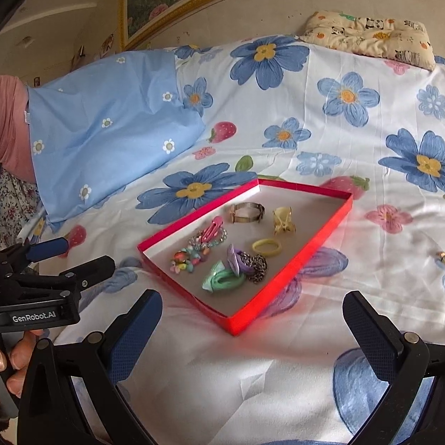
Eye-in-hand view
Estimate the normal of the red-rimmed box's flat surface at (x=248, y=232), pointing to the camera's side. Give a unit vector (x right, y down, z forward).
x=-0.21, y=-0.86, z=-0.47
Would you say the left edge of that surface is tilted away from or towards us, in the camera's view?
Away from us.
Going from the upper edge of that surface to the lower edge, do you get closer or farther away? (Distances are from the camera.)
Closer.
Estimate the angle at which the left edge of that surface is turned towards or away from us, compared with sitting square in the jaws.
Away from us by 9 degrees.
